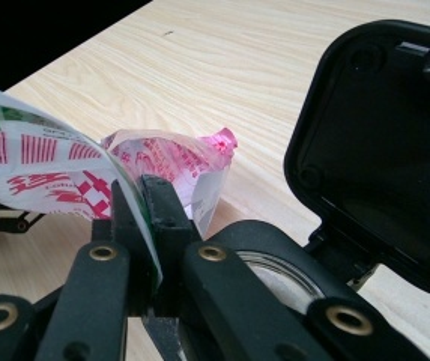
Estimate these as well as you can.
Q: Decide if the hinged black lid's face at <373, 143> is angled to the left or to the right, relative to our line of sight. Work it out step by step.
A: Normal (right, down, forward): [-0.76, 0.37, -0.54]
Result: to the left
